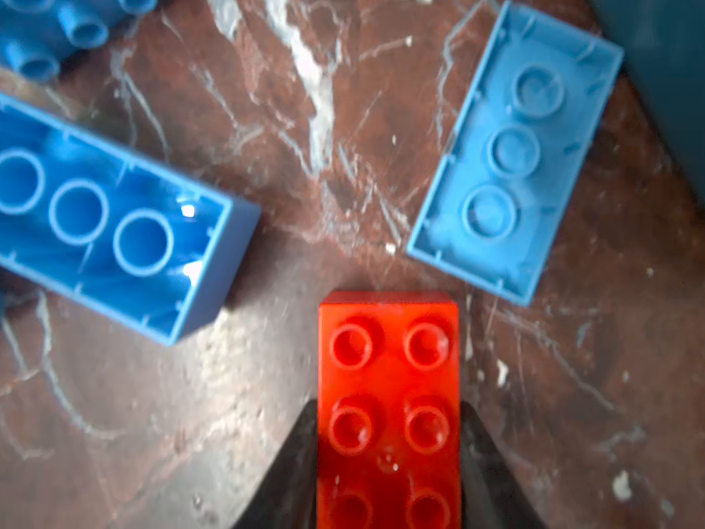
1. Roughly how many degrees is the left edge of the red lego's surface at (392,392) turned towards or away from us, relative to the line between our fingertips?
Away from us by 2 degrees.
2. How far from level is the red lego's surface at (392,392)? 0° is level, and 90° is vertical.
2 degrees.
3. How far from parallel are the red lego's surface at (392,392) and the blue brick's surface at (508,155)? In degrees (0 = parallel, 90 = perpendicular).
2 degrees.
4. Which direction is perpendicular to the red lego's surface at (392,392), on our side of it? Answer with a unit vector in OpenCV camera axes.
x=-0.12, y=0.05, z=-0.99
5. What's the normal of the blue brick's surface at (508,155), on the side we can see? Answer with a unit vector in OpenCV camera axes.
x=-0.15, y=0.04, z=-0.99
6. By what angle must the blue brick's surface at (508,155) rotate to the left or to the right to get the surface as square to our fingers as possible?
Turn it to the right by 5 degrees.
